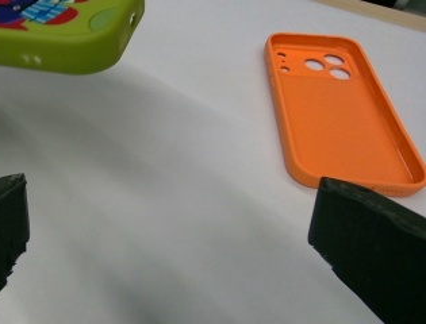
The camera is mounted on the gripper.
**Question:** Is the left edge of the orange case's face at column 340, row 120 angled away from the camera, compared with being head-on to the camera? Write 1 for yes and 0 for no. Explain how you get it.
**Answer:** Normal (right, down, forward): [0.17, -0.61, -0.77]
Result: 0

